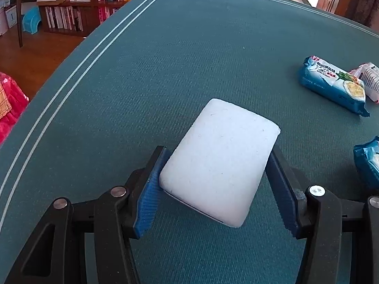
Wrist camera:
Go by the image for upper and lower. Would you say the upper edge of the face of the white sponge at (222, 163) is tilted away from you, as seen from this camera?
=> Yes.
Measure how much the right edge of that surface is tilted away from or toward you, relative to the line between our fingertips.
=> 5 degrees away from me.
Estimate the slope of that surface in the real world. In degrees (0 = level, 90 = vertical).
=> 7 degrees.
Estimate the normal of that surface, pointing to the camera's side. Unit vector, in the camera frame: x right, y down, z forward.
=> [-0.01, -0.41, -0.91]
